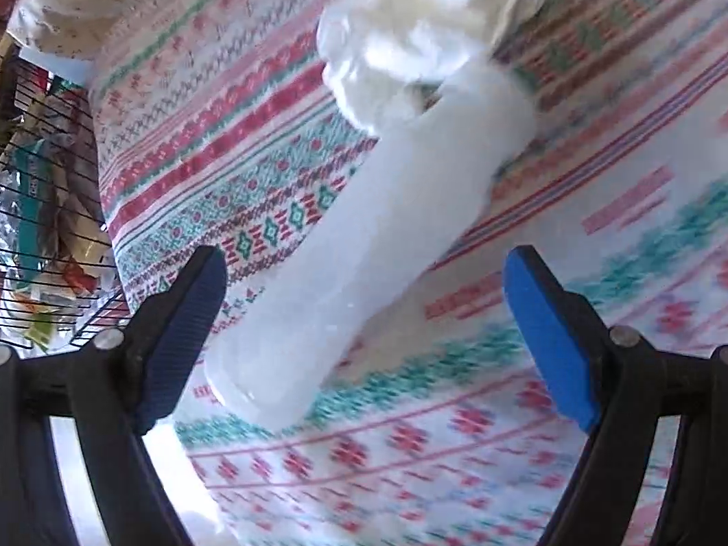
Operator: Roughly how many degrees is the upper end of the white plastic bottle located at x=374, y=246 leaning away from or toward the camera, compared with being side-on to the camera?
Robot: toward the camera by 2°
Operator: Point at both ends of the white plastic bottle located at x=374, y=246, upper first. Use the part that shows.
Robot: x=511, y=74 and x=227, y=407
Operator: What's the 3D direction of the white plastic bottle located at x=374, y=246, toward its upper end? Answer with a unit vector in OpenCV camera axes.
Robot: (0.64, -0.76, -0.09)
